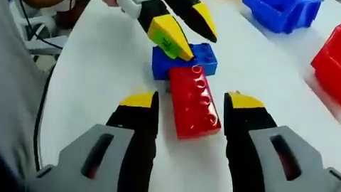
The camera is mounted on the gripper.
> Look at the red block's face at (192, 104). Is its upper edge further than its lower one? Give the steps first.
Normal (right, down, forward): x=-0.14, y=-0.36, z=-0.92
Result: Yes.
